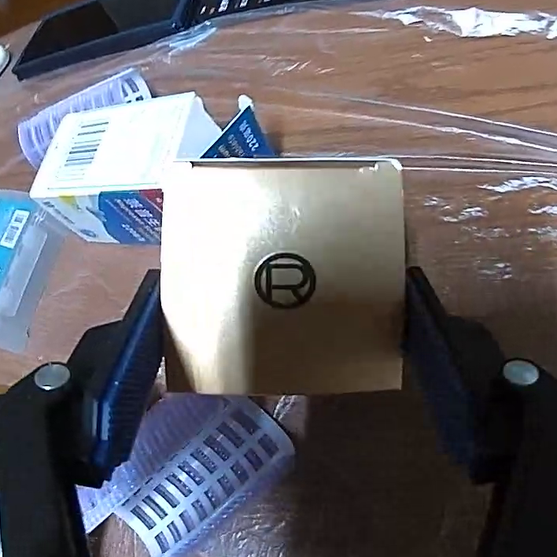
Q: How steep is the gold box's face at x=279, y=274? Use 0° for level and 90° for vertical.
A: 28°
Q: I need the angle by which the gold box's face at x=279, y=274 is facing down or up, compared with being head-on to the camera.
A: 0°
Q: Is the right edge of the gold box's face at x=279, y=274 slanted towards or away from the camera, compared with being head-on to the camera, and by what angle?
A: towards the camera by 3°
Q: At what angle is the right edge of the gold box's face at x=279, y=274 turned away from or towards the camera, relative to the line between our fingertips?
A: towards the camera by 2°
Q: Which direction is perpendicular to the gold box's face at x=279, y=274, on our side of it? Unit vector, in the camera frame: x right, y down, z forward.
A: x=-0.05, y=0.00, z=-1.00
